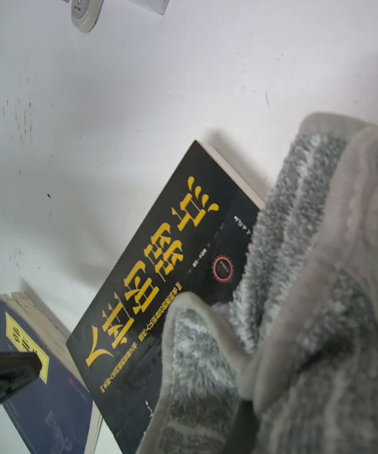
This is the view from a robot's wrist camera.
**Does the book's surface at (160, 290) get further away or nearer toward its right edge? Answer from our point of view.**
Nearer

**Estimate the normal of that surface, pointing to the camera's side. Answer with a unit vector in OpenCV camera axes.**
x=-0.67, y=-0.01, z=-0.74

